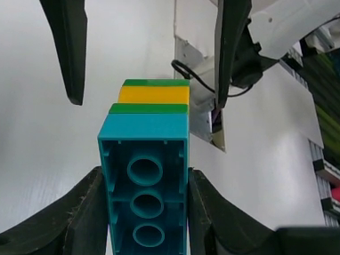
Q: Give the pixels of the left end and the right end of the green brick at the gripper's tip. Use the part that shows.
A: (109, 108) and (188, 108)
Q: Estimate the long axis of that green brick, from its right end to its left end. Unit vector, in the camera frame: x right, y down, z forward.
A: (-1.00, 0.00, 0.02)
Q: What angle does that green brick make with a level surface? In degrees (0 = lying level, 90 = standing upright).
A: 45°
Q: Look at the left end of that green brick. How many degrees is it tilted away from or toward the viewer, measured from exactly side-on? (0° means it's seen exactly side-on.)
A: Away by 4°
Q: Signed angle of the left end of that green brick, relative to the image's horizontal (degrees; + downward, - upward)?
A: 0
